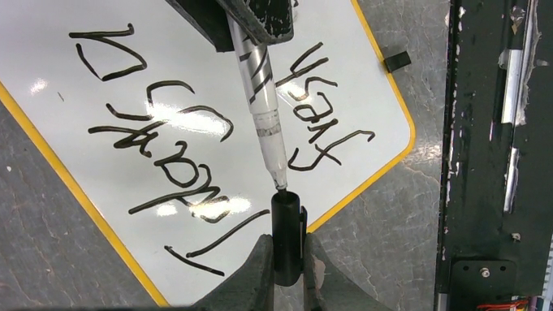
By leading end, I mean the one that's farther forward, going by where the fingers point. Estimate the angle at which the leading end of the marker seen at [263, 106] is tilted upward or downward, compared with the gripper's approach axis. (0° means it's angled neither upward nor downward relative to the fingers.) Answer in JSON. {"direction": "up", "degrees": 67}
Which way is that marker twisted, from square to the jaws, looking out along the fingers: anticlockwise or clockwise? anticlockwise
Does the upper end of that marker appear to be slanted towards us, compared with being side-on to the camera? yep
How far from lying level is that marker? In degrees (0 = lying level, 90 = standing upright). 8°
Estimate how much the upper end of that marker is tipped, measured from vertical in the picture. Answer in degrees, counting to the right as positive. -13
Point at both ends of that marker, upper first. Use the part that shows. [241, 13] and [283, 189]
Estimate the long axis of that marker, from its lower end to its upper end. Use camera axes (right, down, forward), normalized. x=-0.22, y=-0.92, z=-0.34
